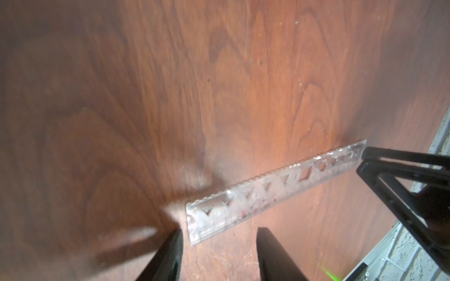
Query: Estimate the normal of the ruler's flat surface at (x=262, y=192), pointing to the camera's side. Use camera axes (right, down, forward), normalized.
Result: x=0.47, y=0.30, z=-0.83
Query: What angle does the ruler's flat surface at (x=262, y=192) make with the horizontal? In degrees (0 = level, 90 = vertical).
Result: 0°
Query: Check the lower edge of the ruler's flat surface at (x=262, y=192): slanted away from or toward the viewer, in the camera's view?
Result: away from the viewer
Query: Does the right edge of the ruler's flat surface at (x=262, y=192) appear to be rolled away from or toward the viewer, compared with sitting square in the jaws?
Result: away from the viewer
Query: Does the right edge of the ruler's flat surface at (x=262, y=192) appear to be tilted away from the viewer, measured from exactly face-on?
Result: yes
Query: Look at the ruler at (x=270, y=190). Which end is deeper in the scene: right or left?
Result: the right end
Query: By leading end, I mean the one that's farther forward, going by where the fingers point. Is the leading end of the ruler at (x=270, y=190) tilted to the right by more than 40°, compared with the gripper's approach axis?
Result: yes
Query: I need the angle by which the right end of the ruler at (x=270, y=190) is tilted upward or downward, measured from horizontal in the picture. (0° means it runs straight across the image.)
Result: 24° upward
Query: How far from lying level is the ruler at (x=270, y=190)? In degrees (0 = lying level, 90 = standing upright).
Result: 0°
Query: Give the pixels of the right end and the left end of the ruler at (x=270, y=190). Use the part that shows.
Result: (x=369, y=145) and (x=186, y=227)
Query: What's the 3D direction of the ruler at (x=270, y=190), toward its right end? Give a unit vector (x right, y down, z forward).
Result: x=0.88, y=-0.19, z=0.43
